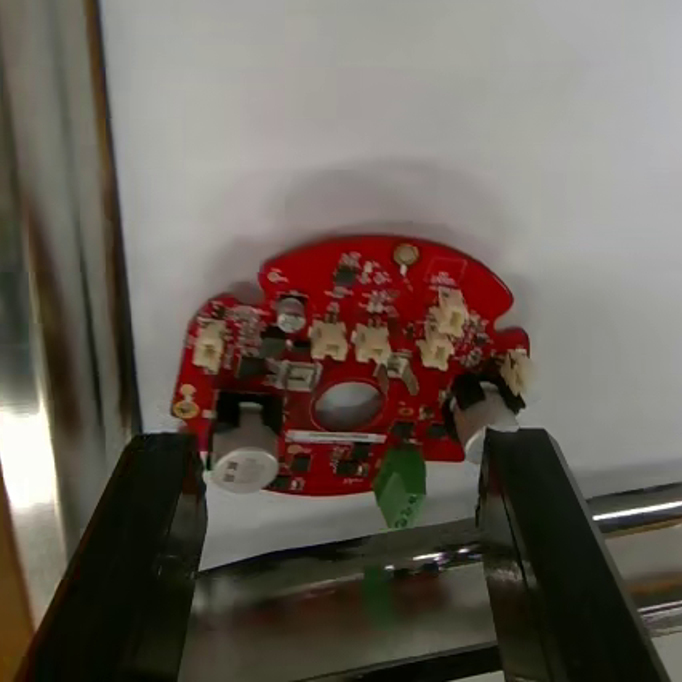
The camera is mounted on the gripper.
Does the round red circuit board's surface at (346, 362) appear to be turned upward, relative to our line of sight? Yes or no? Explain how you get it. Normal (right, down, forward): [0.17, 0.68, -0.72]
Result: no
